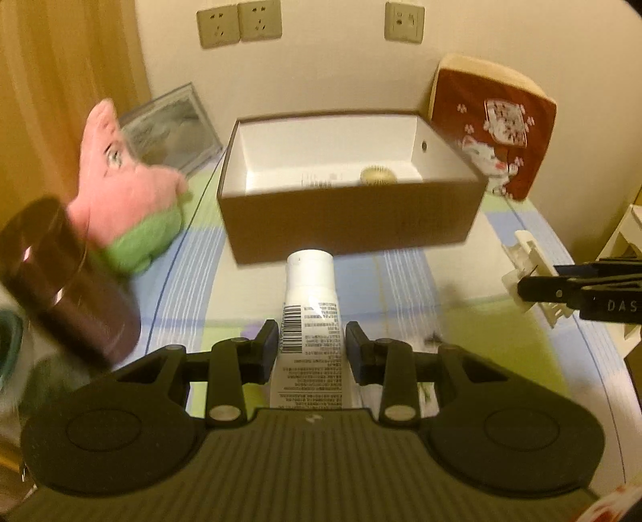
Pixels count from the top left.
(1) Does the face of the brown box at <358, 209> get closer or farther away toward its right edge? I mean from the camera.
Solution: Farther away
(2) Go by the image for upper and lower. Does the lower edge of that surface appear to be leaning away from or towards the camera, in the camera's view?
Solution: Away
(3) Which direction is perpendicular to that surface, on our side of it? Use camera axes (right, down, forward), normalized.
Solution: x=0.13, y=0.76, z=-0.64
